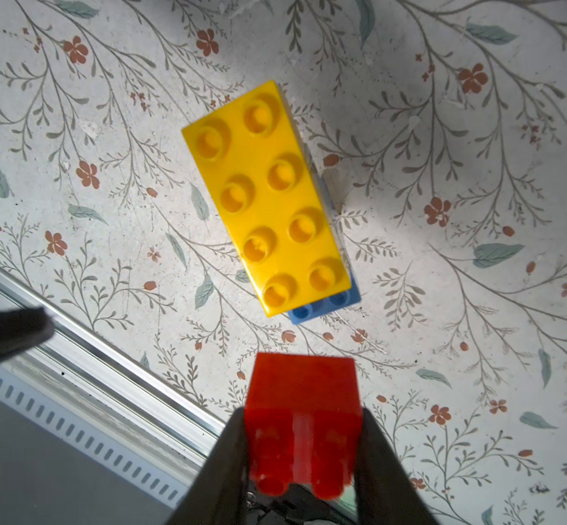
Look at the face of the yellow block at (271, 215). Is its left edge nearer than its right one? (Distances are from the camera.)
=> no
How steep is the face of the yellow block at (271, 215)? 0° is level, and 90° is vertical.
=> 1 deg
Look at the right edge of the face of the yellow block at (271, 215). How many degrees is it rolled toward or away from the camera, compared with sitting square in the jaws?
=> 4 deg toward the camera
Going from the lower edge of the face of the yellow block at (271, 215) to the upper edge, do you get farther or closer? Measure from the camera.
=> closer
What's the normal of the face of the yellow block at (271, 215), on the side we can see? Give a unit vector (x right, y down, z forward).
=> (-0.14, 0.31, -0.94)
